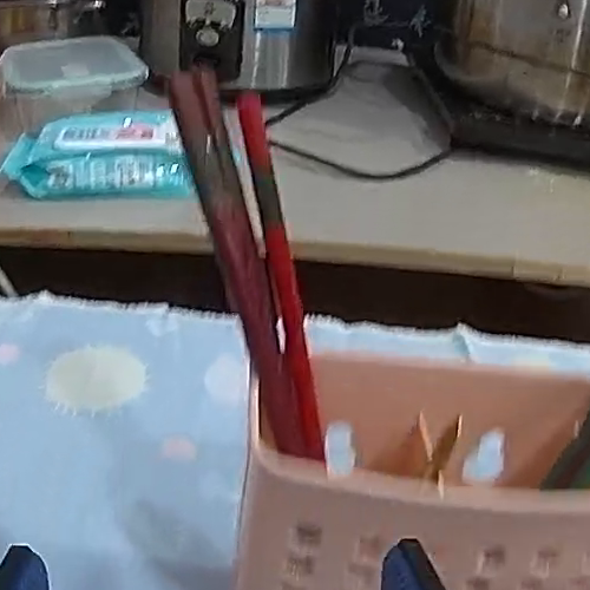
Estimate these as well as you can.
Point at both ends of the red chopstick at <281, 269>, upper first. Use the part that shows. <245, 91> and <313, 448>
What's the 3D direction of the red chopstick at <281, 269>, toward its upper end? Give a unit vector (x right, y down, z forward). [-0.18, -0.97, -0.17]
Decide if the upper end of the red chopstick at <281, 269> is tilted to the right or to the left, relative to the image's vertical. to the left
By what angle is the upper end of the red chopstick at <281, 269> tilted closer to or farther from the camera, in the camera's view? 8° closer to the camera
